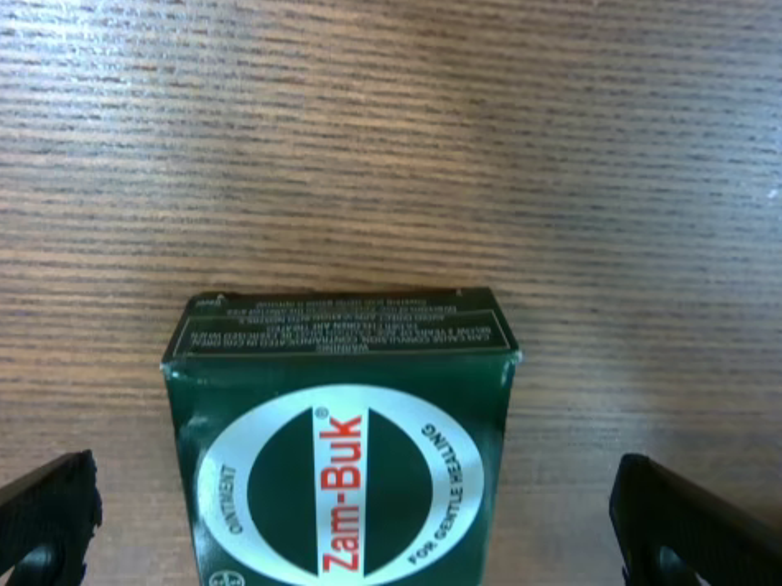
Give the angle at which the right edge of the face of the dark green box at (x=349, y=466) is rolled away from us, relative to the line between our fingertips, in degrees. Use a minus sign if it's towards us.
3

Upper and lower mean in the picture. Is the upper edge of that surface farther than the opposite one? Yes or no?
no

